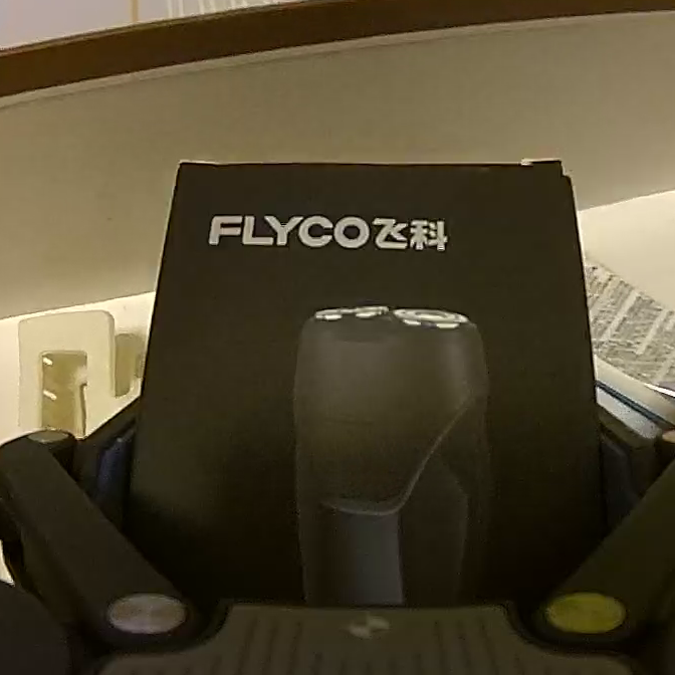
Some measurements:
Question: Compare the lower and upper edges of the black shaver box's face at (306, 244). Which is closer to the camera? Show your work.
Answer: Normal (right, down, forward): [-0.02, -0.34, -0.94]
Result: lower

